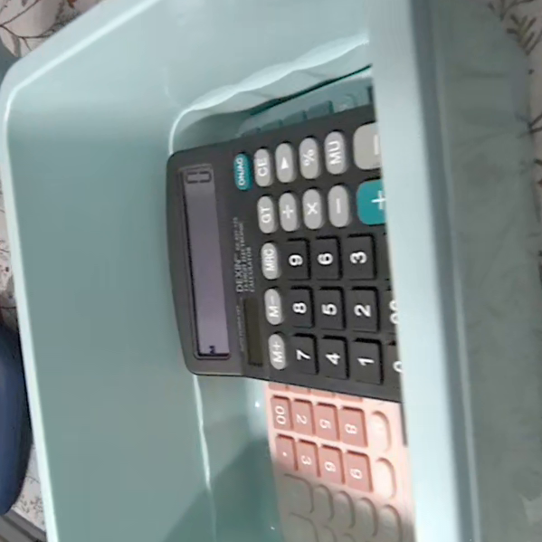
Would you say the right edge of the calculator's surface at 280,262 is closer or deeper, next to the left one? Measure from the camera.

closer

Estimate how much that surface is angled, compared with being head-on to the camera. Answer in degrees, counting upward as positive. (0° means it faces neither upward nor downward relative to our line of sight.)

-8

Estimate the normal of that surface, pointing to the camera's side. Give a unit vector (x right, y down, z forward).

[-0.63, 0.12, -0.76]

